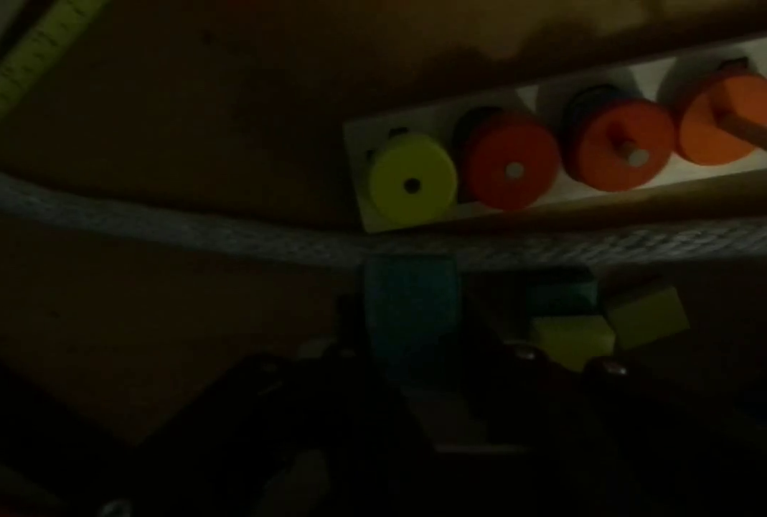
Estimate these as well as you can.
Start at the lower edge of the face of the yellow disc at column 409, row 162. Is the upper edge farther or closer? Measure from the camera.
Closer.

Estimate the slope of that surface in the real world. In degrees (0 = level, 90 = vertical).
1°.

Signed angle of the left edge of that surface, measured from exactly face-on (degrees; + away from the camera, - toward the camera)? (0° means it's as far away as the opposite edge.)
-4

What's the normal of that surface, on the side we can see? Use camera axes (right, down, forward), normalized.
(0.02, 0.45, -0.89)

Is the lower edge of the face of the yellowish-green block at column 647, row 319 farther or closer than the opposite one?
Farther.

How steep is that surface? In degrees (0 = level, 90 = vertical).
2°.

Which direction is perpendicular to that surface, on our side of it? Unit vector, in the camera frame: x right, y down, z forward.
(-0.01, 0.44, -0.90)

